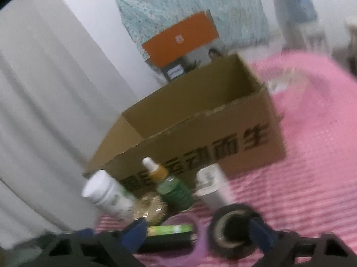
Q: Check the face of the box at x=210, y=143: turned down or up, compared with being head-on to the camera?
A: down
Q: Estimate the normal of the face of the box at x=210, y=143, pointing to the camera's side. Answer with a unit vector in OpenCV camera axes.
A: x=-0.09, y=0.59, z=-0.80
